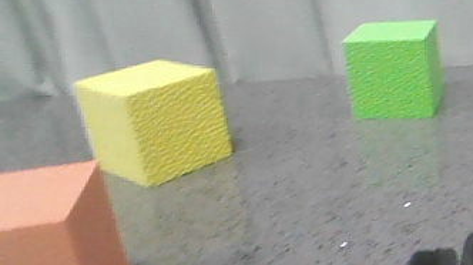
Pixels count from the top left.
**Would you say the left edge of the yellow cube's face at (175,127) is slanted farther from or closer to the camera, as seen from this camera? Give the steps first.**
Normal (right, down, forward): x=0.57, y=0.17, z=-0.80
Result: Closer.

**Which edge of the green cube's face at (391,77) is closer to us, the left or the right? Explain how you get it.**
Normal (right, down, forward): x=-0.37, y=0.40, z=-0.84
Result: Right.

